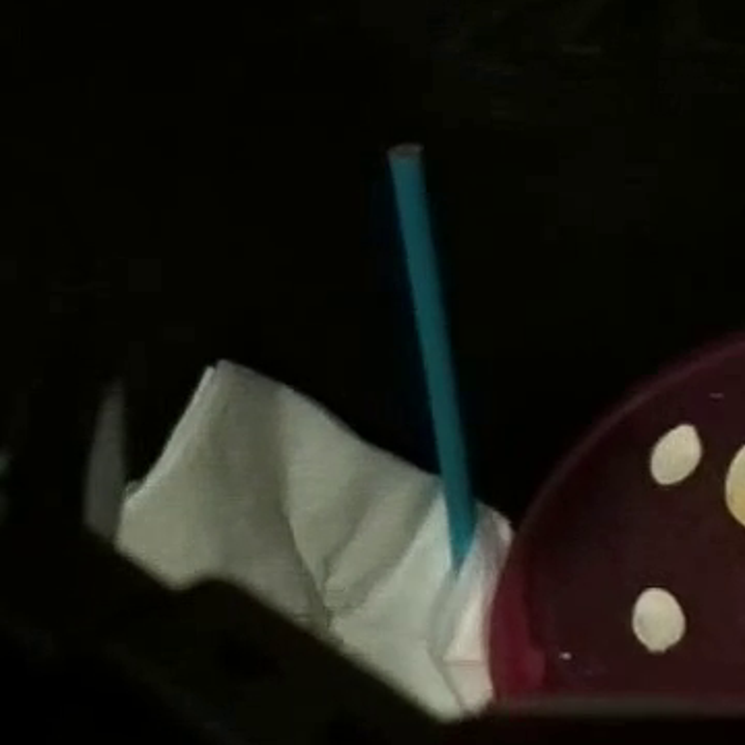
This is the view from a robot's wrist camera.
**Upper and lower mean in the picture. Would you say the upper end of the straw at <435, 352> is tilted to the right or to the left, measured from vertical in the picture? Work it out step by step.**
Ends: upper <402, 145>; lower <468, 566>
Result: To the left.

